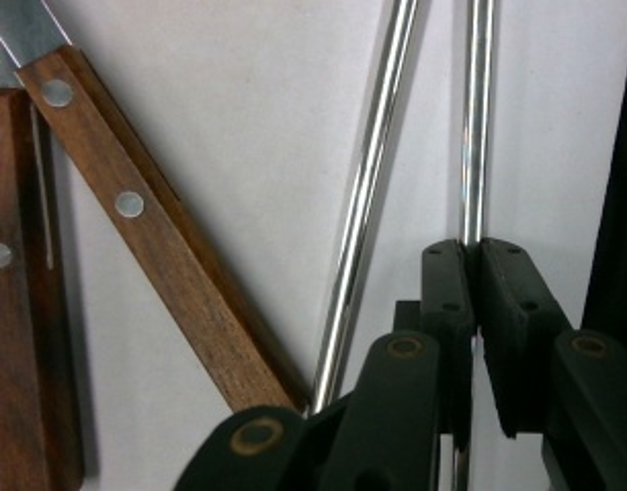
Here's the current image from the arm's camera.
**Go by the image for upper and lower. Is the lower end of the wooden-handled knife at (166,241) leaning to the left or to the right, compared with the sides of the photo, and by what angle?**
To the right by 33 degrees

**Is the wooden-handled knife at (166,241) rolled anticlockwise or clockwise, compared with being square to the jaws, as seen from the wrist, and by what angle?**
Anticlockwise by 31 degrees

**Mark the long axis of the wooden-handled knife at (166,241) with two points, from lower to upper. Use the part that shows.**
(284,421) and (5,0)

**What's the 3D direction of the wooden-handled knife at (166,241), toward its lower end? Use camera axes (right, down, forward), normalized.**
[0.51, 0.86, -0.04]

